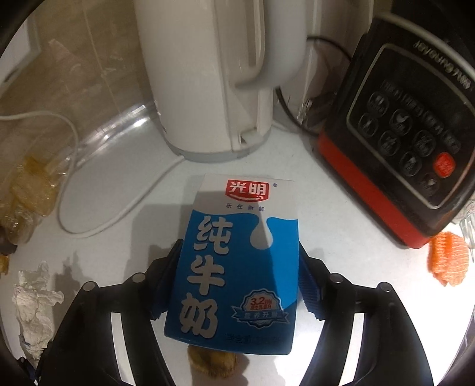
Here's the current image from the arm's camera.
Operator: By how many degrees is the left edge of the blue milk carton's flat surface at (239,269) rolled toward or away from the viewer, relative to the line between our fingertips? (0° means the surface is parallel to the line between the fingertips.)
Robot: 1 deg away from the viewer.
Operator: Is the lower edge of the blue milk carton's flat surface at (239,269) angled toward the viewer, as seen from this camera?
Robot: Yes.
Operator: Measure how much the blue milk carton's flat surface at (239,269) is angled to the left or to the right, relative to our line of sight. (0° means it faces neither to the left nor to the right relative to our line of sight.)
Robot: 0 deg.
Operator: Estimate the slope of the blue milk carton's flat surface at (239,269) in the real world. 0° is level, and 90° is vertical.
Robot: 7 deg.
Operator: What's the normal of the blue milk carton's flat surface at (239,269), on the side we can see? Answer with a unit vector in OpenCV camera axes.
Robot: (-0.01, -0.65, -0.76)
